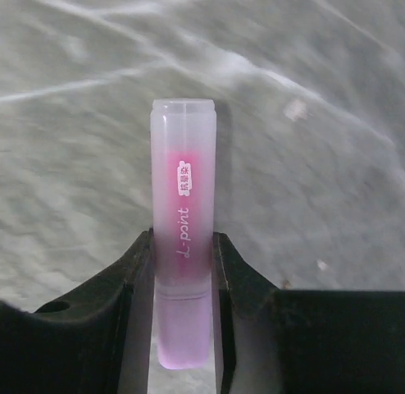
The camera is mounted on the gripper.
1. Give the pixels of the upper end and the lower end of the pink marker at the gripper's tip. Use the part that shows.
(184,98) and (183,368)
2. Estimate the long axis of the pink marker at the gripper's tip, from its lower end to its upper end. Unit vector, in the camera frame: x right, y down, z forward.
x=0.02, y=-0.96, z=-0.30
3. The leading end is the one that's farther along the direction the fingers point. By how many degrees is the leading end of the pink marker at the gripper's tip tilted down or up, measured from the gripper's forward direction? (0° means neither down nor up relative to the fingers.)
Up by 57°
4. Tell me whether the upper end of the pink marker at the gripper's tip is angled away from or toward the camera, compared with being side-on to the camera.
Toward
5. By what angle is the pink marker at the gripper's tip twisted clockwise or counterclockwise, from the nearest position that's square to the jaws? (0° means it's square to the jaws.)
Clockwise by 1°
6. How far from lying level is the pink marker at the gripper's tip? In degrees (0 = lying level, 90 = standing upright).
4°
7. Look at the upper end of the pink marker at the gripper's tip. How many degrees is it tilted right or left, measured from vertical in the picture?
0°
